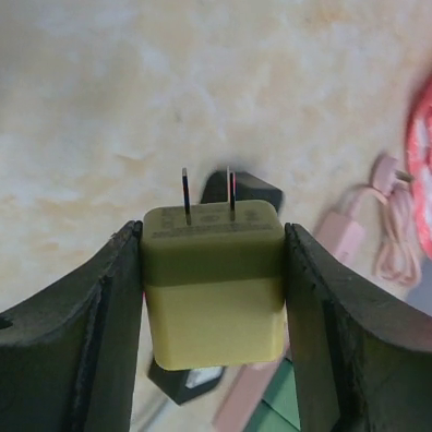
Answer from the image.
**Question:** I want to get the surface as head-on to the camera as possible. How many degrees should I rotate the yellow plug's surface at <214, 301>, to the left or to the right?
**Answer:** Turn it 5° left

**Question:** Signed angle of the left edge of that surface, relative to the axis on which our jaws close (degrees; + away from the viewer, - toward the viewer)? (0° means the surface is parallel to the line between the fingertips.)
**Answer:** -4

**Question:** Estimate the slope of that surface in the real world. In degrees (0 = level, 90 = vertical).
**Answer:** 41°

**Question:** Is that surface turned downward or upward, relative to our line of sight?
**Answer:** Down

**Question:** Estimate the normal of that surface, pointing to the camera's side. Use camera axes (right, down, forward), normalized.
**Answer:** (0.07, 0.46, -0.89)

